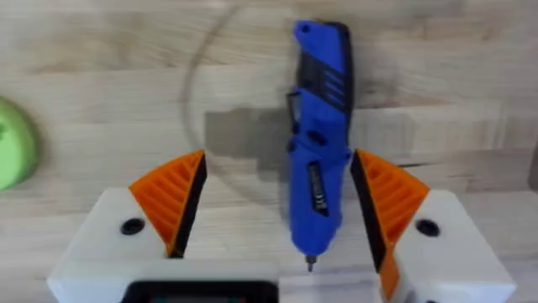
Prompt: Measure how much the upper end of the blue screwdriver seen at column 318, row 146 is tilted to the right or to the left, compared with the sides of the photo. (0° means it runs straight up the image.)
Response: to the right by 3 deg

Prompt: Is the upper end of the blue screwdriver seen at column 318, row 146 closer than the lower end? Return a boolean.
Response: true

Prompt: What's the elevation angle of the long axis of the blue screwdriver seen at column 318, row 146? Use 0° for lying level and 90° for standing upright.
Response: 4 deg

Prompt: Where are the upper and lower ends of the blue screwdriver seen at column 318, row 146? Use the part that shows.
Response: column 324, row 21 and column 313, row 271

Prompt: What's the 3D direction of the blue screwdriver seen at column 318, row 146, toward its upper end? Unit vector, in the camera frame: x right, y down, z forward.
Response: [0.01, -0.97, -0.22]

